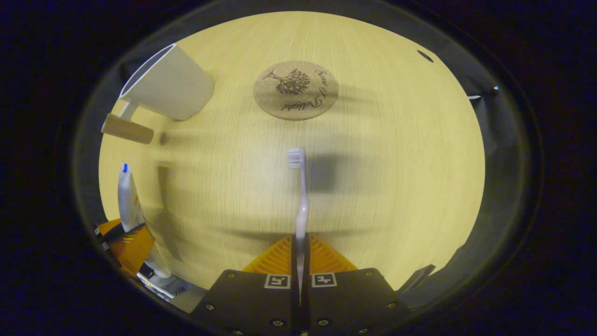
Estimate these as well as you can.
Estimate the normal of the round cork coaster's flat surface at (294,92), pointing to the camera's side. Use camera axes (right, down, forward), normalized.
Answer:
(-0.01, -0.08, -1.00)
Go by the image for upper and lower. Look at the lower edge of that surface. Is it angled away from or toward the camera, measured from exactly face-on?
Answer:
toward
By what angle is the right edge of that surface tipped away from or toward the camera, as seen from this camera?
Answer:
2 deg toward
